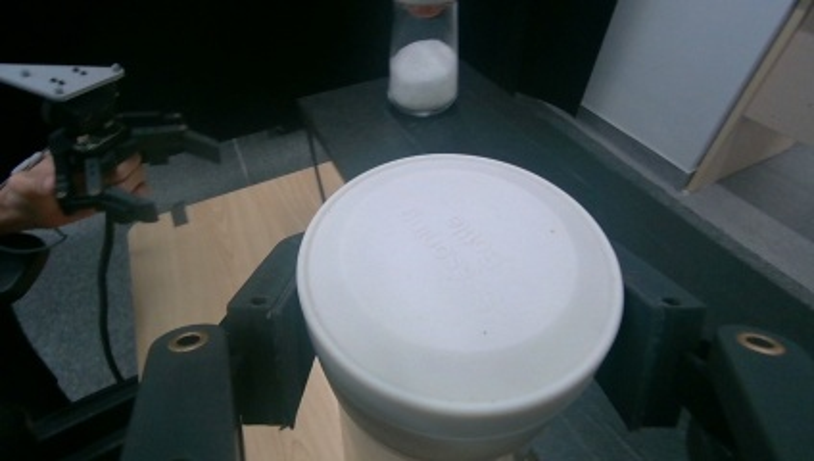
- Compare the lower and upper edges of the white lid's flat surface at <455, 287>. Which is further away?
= upper
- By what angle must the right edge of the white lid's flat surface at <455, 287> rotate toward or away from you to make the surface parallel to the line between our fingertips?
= turn it away from me by 1 deg
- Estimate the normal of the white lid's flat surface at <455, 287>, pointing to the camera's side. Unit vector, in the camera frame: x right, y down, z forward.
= [-0.01, -0.66, -0.75]
